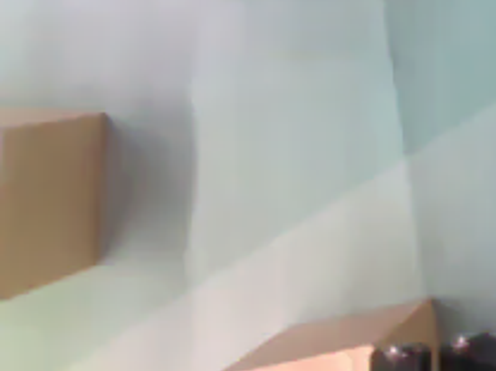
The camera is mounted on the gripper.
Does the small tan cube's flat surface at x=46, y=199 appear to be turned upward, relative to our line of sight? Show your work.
Normal (right, down, forward): x=0.91, y=0.09, z=-0.41
Result: No
